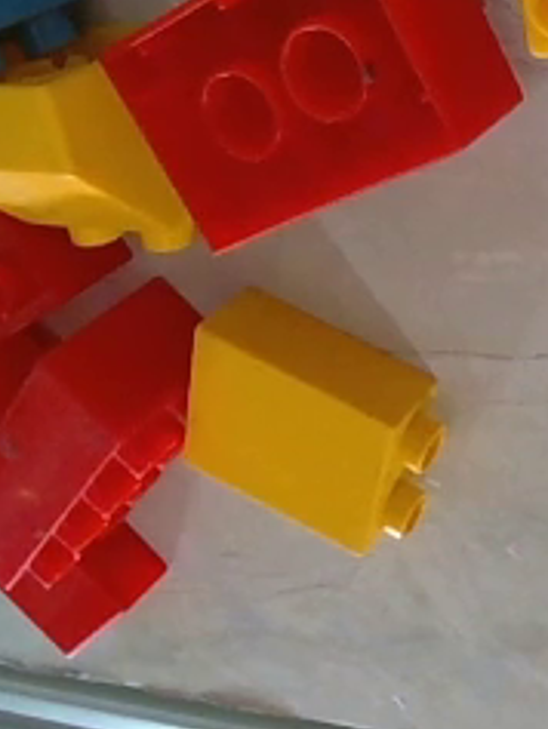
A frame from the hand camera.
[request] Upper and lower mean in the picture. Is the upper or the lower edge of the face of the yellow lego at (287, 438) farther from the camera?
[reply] lower
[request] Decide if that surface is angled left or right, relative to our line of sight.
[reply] left
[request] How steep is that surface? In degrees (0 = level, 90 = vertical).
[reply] 1 deg
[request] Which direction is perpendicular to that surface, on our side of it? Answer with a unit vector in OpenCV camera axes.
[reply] x=-0.54, y=0.48, z=-0.69
